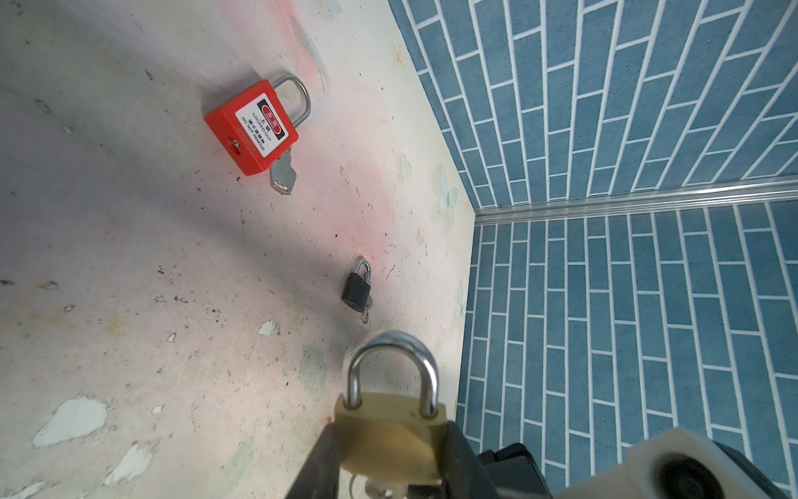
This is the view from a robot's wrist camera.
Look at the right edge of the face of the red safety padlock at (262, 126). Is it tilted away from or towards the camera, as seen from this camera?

away

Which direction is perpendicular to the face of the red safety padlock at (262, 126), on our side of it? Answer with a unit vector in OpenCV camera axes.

[0.87, -0.02, -0.49]

